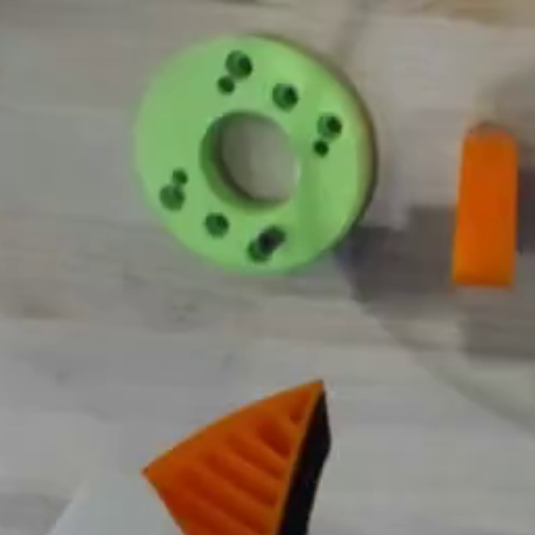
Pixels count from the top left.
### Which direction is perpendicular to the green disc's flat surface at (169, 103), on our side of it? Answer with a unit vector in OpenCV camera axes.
(-0.27, 0.25, -0.93)

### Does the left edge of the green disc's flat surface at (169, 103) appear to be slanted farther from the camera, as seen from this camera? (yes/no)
Yes.

